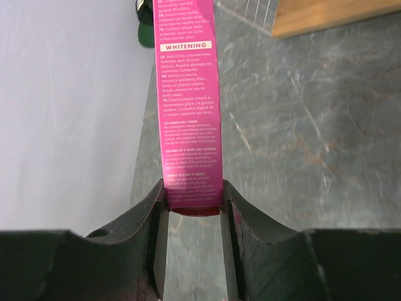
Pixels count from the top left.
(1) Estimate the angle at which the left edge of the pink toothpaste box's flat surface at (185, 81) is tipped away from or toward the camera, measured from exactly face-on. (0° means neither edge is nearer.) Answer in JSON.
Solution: {"direction": "away", "degrees": 4}
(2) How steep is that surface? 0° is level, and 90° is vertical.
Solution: 57 deg
